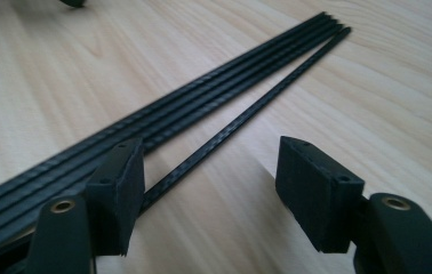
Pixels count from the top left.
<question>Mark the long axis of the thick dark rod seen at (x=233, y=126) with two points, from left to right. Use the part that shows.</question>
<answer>(x=135, y=209) and (x=349, y=28)</answer>
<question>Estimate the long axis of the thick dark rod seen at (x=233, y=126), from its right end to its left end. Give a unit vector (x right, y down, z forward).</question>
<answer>[-0.71, 0.60, -0.38]</answer>
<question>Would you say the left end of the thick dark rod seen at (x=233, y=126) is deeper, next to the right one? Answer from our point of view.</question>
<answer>no</answer>
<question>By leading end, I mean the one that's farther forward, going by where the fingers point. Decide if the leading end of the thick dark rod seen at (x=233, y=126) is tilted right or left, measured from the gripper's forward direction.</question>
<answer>right</answer>
